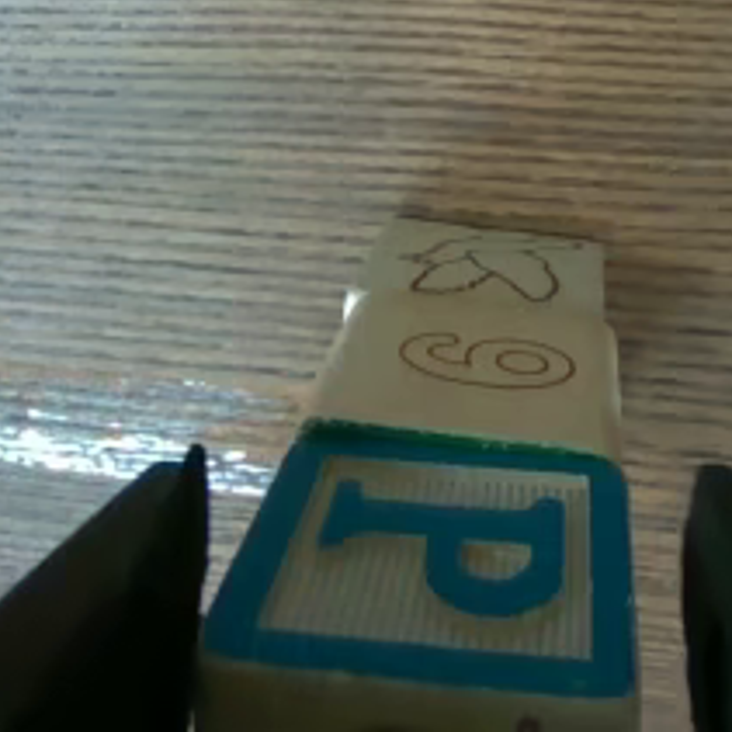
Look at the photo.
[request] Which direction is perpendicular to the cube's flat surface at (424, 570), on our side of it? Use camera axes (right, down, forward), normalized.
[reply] [0.02, -0.88, -0.48]
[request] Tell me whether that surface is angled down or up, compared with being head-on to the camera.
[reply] Up.
